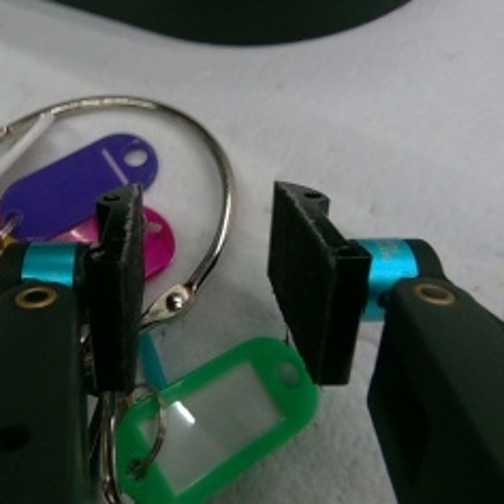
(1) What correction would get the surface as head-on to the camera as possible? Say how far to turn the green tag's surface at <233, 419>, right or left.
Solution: turn it left by 2°
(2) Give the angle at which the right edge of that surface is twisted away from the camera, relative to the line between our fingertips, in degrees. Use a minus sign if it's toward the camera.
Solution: -6
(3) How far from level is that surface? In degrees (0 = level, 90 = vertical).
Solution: 5°
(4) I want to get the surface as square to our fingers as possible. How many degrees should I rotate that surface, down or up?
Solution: turn it down by 40°
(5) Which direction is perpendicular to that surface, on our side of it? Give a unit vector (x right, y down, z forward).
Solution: [0.06, -0.37, -0.93]
